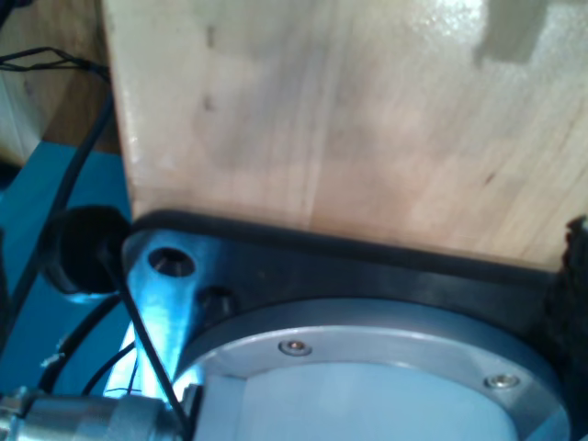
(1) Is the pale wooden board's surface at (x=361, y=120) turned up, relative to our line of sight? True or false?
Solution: false
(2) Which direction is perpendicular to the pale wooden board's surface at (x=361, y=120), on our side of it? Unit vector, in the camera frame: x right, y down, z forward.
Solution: (-0.10, 0.71, -0.70)
